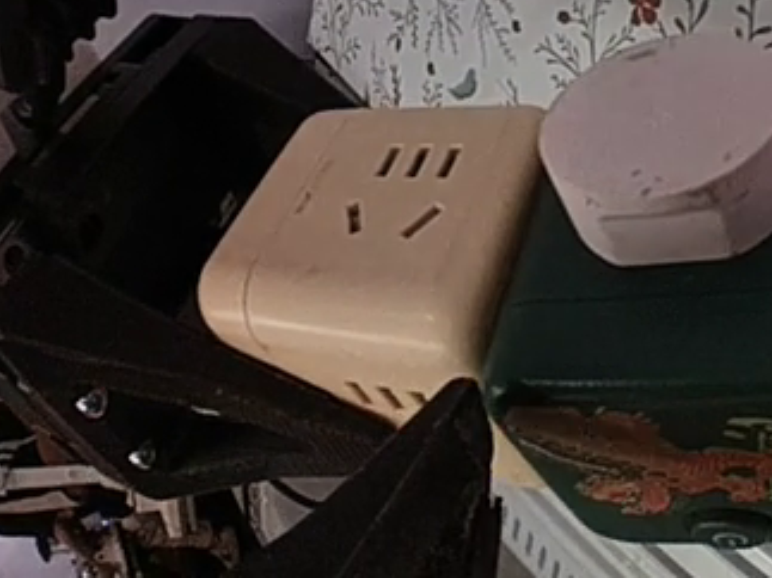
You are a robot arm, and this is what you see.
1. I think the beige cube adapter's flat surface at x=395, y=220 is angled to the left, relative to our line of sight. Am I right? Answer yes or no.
Yes.
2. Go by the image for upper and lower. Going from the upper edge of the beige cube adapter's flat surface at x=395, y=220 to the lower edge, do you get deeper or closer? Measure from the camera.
Closer.
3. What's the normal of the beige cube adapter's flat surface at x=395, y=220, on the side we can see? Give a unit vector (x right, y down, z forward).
x=-0.40, y=-0.60, z=-0.69
